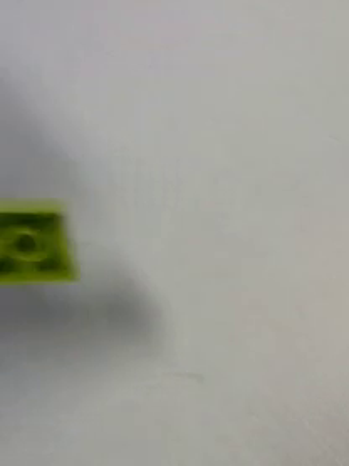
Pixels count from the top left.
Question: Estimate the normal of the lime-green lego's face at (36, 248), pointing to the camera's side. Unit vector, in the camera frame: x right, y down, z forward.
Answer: (0.12, 0.25, -0.96)

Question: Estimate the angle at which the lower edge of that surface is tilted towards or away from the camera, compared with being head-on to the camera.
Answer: Away from the camera by 16°

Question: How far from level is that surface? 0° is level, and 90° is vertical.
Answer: 47°

